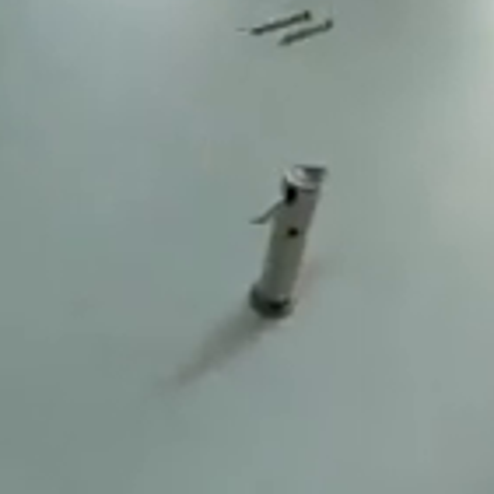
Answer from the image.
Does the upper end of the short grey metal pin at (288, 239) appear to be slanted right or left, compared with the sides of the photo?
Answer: right
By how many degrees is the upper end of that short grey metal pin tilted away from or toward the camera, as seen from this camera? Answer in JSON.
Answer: {"direction": "toward", "degrees": 42}
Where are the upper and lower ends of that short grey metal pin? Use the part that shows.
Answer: (306, 163) and (268, 315)
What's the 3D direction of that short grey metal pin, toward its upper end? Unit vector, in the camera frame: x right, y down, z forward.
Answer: (0.15, -0.72, -0.68)
